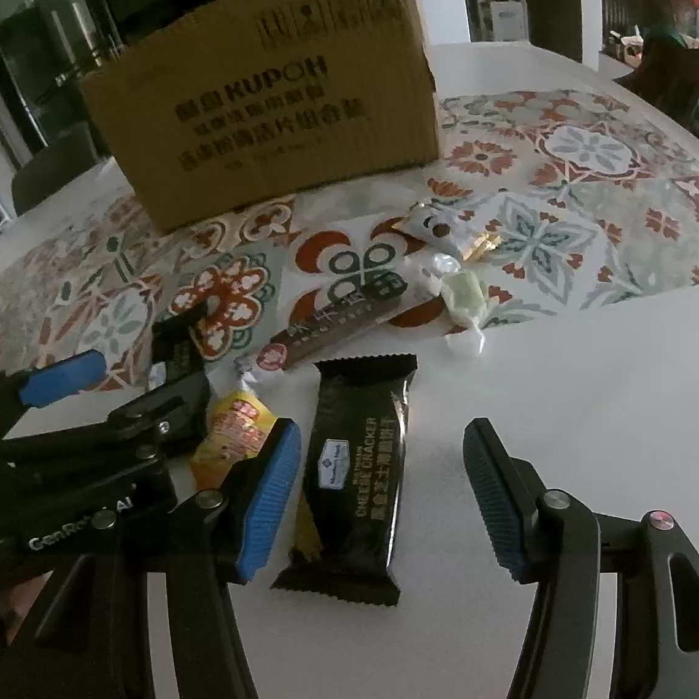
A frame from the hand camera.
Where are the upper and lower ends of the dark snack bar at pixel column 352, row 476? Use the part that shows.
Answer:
column 365, row 349 and column 341, row 601
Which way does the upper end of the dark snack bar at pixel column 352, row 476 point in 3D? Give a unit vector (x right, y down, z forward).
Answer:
[0.11, -0.81, 0.57]
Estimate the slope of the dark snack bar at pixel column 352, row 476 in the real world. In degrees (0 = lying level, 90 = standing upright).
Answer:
2°
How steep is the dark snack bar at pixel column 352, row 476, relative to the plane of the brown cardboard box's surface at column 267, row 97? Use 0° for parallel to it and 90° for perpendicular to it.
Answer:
82°
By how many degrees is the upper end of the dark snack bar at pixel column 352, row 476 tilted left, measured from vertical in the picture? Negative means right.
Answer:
-6
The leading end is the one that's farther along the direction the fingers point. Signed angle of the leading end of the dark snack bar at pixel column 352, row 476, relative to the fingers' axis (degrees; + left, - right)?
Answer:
-4
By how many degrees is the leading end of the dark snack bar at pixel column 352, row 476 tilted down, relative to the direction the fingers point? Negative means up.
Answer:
-36
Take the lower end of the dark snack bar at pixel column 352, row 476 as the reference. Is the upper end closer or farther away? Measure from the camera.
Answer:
farther away
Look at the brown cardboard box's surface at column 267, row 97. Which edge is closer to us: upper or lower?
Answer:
upper
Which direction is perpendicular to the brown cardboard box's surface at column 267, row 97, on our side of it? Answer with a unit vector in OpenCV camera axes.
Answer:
[0.02, 0.83, -0.55]
